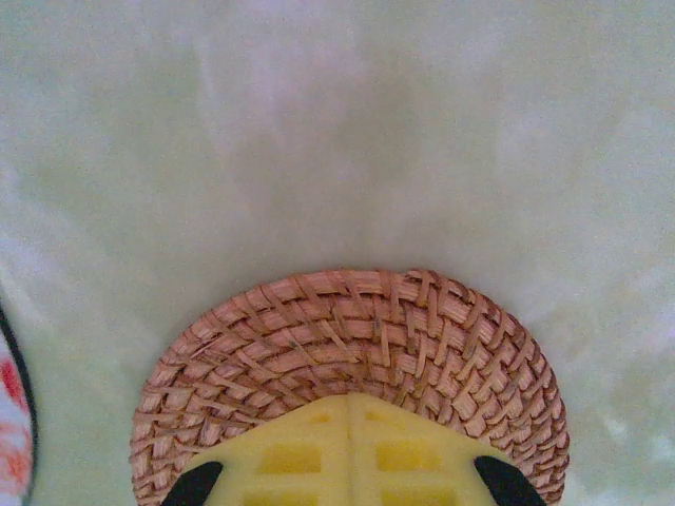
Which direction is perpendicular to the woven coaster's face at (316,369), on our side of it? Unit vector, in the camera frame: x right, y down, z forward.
x=0.00, y=0.24, z=-0.97
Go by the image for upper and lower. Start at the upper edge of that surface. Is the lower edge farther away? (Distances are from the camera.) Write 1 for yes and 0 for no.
1
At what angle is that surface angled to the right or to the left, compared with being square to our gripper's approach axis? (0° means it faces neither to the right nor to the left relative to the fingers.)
1° right
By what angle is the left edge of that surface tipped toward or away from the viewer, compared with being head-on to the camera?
3° away
